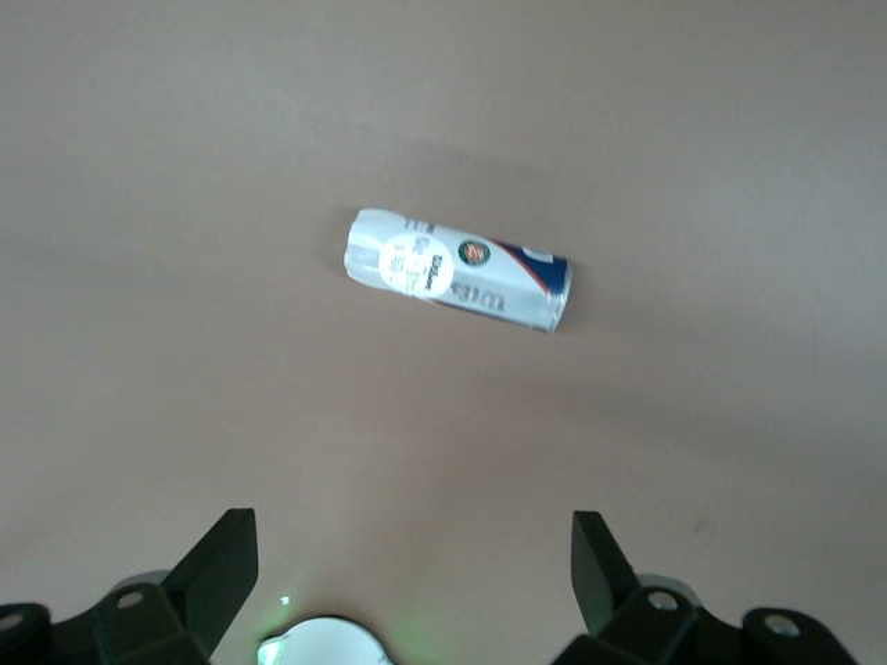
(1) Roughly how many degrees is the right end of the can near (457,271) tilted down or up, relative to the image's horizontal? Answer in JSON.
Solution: {"direction": "down", "degrees": 16}
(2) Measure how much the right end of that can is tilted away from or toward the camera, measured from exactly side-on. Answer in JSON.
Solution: {"direction": "toward", "degrees": 6}
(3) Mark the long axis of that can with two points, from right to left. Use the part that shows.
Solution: (566,302) and (347,240)
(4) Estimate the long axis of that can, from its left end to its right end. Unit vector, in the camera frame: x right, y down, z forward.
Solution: [0.96, 0.28, -0.09]
